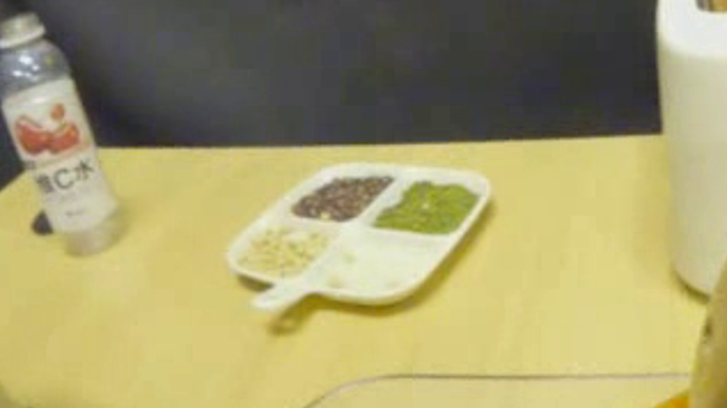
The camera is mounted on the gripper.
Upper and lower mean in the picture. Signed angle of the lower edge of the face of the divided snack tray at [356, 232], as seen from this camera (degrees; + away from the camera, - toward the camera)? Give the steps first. Normal (right, down, forward): [-0.22, -0.85, -0.48]
Result: -58
